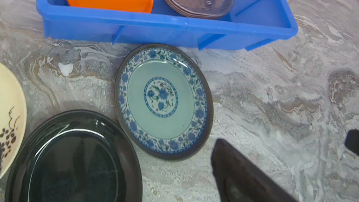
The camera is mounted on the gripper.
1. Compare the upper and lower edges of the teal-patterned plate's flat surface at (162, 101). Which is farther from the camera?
the upper edge
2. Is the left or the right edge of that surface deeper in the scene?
the right edge
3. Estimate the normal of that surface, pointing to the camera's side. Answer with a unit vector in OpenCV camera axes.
x=0.50, y=-0.17, z=-0.85
